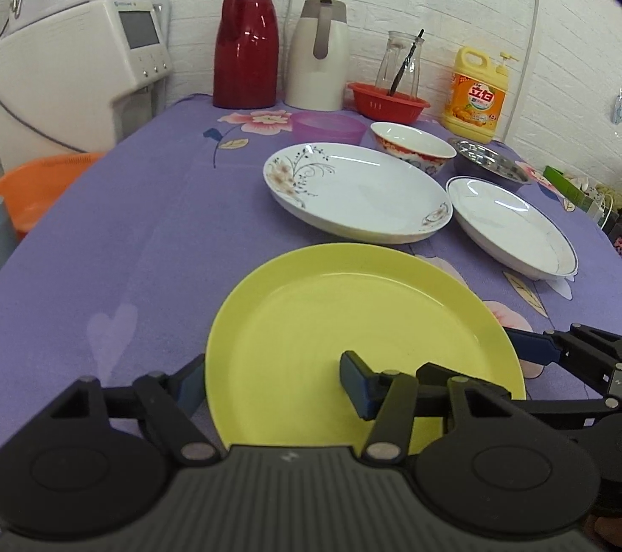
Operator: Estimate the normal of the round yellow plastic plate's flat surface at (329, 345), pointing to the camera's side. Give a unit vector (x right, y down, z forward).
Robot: x=0.16, y=-0.68, z=-0.72
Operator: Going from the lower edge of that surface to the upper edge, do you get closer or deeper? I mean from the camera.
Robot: Deeper
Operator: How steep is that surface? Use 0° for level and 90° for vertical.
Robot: 4 degrees
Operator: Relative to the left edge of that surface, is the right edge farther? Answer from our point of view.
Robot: Yes
